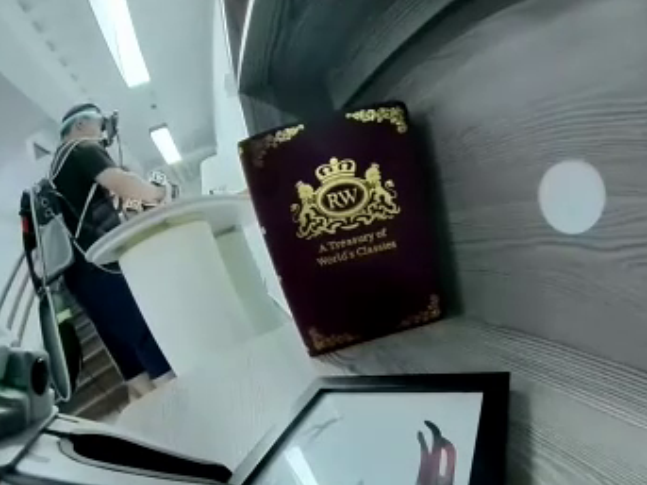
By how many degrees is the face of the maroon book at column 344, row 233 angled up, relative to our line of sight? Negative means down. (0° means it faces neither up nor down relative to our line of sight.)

-1

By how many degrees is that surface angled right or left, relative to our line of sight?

left by 4 degrees

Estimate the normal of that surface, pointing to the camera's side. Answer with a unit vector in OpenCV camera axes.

x=-0.13, y=0.04, z=-0.99

